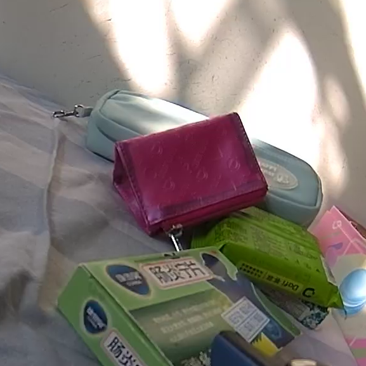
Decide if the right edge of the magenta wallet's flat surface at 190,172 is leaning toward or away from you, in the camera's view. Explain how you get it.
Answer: Normal (right, down, forward): [0.28, -0.26, -0.92]
Result: Away.
